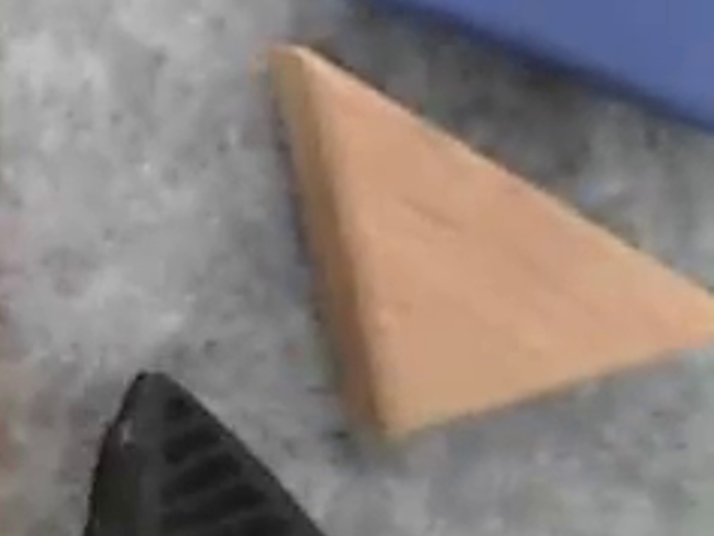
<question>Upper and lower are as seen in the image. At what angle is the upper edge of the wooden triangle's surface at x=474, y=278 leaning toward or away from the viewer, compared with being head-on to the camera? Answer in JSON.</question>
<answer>{"direction": "toward", "degrees": 12}</answer>
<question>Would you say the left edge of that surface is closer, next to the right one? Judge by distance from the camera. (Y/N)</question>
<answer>Y</answer>
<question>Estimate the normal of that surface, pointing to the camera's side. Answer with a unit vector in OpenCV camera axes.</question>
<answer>(0.42, 0.18, -0.89)</answer>
